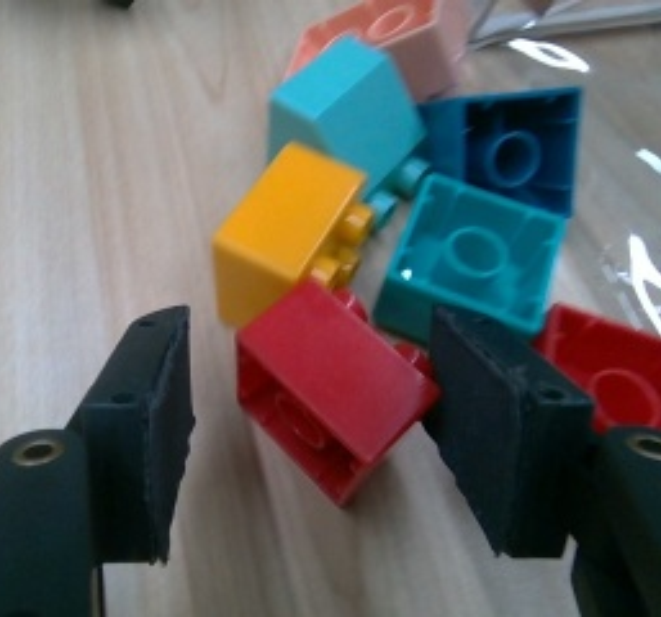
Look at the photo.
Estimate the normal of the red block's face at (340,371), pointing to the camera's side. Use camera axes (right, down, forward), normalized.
x=0.18, y=-0.45, z=-0.87
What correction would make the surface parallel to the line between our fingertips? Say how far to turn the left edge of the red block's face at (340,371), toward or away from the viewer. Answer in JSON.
{"turn": "away", "degrees": 4}
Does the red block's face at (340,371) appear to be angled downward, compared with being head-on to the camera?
nope
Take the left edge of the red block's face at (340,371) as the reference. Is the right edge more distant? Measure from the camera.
yep
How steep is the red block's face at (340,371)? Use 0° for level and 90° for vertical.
4 deg
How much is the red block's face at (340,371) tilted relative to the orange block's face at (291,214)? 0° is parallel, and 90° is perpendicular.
4 deg
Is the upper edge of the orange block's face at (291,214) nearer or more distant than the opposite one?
more distant
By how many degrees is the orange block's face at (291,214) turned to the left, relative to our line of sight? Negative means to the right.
-4
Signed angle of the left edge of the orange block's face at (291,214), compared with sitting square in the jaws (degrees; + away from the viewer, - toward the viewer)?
0
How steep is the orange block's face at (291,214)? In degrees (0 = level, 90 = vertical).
1 deg
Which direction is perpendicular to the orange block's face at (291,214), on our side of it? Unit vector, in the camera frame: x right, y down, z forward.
x=0.11, y=-0.49, z=-0.87
